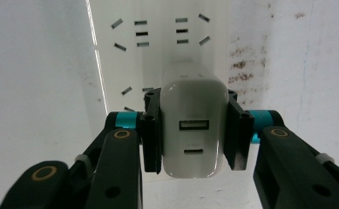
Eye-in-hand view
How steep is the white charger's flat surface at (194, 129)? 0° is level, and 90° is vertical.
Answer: 3°
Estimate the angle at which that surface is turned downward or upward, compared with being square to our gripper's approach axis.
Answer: 0°
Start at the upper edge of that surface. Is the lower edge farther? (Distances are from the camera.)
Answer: Yes
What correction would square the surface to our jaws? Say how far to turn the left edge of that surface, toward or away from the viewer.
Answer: Turn it away from the viewer by 2°
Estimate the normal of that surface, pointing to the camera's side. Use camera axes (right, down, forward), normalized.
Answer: x=0.03, y=0.31, z=-0.95
